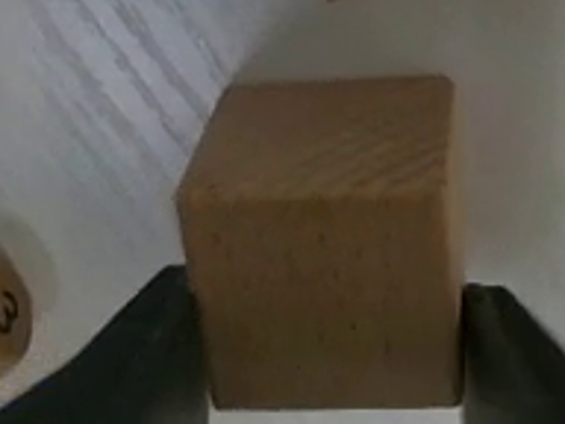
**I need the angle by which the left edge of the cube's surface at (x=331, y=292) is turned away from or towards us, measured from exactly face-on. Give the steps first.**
Normal (right, down, forward): x=-0.13, y=0.48, z=-0.87
Result: Away from us by 6°.

